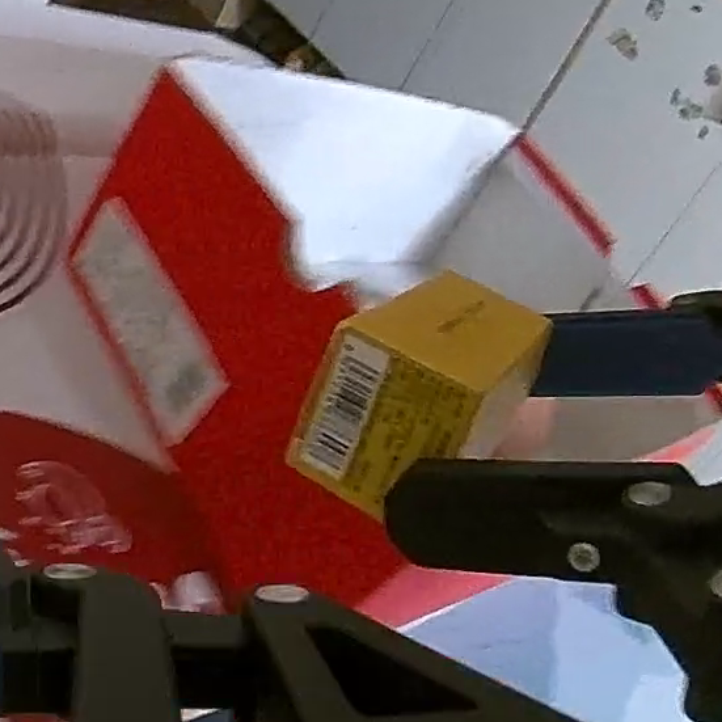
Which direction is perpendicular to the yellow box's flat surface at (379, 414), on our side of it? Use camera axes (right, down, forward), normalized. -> (-0.28, 0.19, -0.94)
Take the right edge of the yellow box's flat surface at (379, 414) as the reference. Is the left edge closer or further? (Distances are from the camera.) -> further
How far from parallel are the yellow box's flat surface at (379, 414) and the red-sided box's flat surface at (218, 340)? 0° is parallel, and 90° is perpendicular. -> 23 degrees
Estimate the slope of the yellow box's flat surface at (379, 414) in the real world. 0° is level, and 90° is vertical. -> 79 degrees
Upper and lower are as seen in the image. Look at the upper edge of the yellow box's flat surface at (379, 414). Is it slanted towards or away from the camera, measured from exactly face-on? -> towards the camera
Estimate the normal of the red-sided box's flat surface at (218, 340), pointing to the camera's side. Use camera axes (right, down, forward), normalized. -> (-0.62, 0.05, -0.78)
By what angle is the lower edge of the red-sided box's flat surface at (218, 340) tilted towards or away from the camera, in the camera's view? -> away from the camera by 3 degrees
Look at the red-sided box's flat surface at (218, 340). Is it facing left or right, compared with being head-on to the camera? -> left
